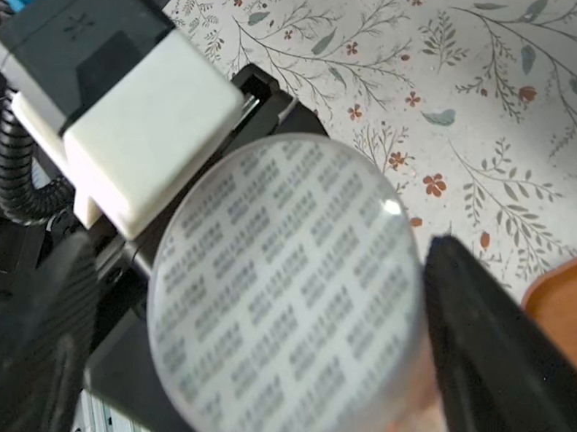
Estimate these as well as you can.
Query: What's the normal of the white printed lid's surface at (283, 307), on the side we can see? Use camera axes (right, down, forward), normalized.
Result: (-0.06, -0.21, -0.97)
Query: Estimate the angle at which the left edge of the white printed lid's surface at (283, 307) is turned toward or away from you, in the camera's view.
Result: 4° away
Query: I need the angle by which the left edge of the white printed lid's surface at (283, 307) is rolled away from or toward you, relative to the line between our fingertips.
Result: 6° away
